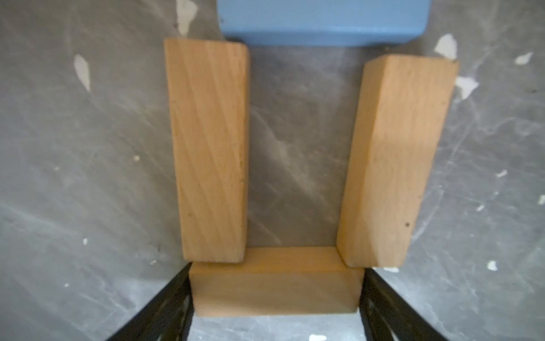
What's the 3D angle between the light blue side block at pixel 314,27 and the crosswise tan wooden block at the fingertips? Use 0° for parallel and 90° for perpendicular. 4°
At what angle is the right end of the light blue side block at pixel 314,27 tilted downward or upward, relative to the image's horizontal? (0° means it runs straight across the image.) 0°
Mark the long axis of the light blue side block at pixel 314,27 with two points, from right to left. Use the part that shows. 426,26 and 219,28
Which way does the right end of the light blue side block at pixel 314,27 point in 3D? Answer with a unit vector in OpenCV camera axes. [1.00, 0.00, -0.02]
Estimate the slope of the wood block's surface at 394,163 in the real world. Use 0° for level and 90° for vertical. 2°
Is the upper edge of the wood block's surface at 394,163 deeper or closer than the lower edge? closer
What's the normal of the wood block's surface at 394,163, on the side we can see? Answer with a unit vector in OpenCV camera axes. [0.00, 0.30, -0.95]
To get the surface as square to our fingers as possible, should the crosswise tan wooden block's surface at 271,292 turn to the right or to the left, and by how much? turn it to the left by 2°
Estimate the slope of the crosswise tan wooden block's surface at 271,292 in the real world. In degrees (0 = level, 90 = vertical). 2°
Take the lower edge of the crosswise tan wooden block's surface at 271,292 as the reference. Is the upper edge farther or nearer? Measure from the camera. nearer
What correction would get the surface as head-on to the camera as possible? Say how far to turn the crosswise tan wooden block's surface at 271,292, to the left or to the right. turn it to the left by 1°
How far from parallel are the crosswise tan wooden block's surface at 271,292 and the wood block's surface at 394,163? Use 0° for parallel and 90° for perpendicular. 1°
